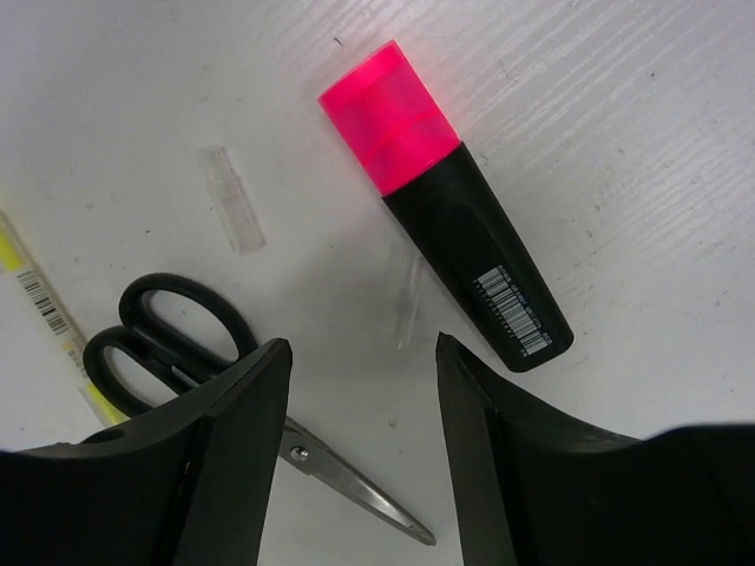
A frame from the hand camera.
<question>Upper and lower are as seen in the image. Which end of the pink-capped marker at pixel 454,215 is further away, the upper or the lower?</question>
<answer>Lower.</answer>
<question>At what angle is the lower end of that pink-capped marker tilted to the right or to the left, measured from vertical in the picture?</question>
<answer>Right by 34 degrees.</answer>
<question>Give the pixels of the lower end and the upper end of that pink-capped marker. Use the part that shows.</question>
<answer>549,359 and 355,67</answer>
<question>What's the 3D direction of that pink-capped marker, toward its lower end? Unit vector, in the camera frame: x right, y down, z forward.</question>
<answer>(0.58, 0.77, 0.27)</answer>
